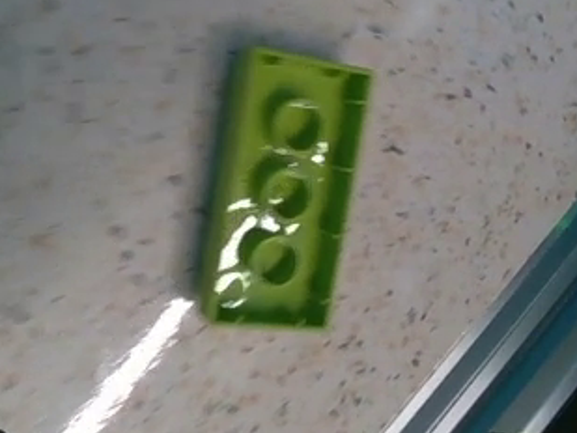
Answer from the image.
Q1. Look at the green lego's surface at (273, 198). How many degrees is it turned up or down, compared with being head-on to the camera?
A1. 7 degrees down.

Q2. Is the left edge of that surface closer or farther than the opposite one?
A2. Closer.

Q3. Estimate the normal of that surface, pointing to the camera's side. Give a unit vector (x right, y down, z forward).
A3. (0.40, 0.13, -0.91)

